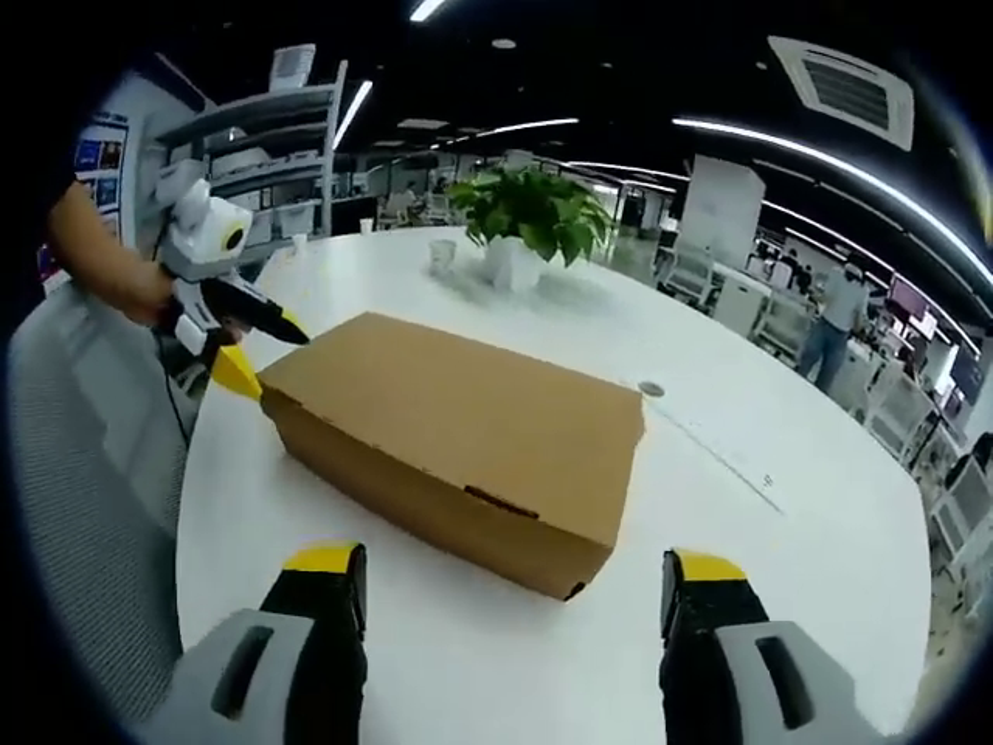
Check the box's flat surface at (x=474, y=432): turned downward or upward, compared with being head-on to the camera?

Up

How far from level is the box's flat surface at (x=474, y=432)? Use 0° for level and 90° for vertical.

0 degrees

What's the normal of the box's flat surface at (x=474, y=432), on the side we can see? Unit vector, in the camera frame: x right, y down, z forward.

(0.08, -0.85, -0.52)

